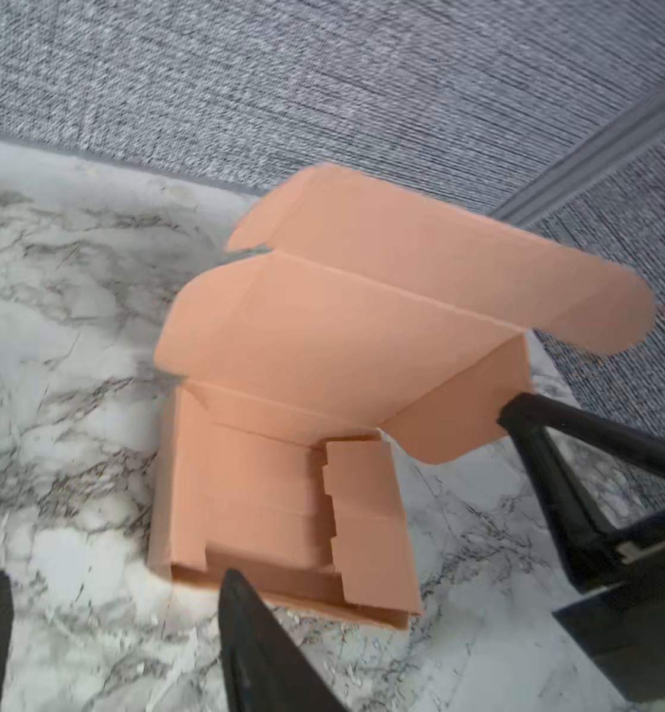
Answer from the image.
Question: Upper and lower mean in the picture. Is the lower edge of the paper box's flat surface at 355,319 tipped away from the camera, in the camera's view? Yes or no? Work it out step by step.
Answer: Normal (right, down, forward): (0.22, 0.76, -0.61)
Result: yes

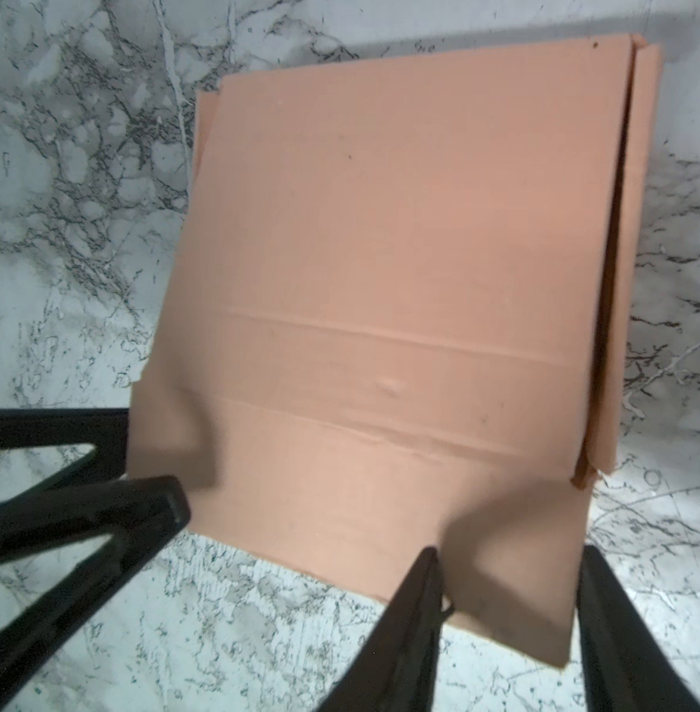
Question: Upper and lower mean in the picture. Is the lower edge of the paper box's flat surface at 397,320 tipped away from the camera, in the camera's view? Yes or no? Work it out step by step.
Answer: Normal (right, down, forward): (-0.61, -0.10, -0.79)
Result: no

